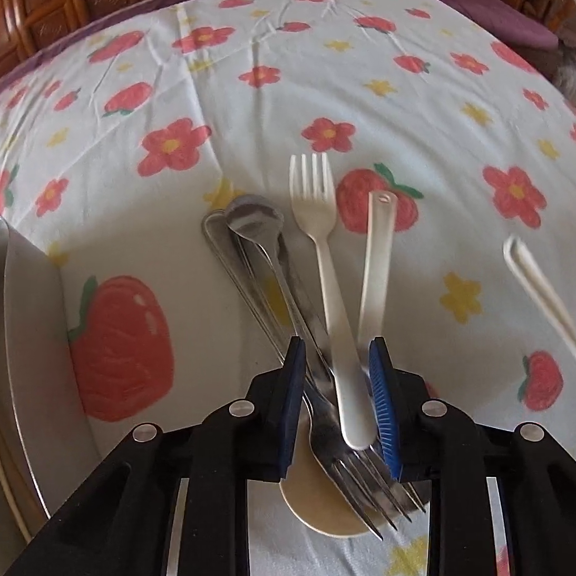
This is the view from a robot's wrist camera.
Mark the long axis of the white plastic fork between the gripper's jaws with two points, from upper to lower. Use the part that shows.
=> <305, 153> and <363, 449>
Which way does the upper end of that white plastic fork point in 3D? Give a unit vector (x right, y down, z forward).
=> [-0.09, -0.83, 0.55]
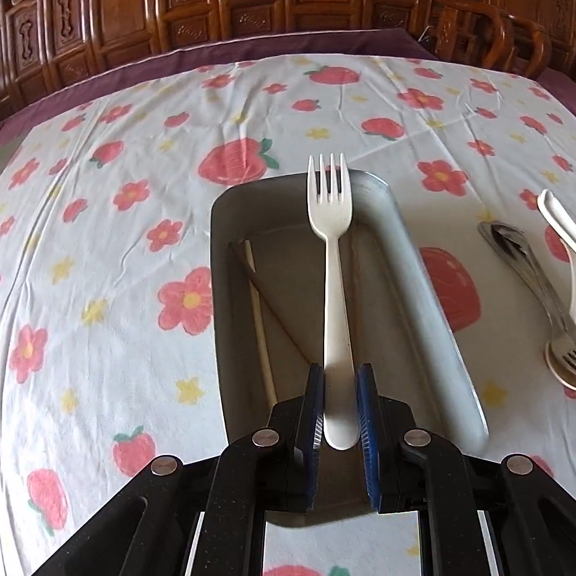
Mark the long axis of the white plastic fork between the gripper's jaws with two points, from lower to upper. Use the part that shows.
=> <343, 449> and <328, 153>
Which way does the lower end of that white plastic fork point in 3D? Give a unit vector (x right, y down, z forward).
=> [-0.04, 0.80, -0.60]
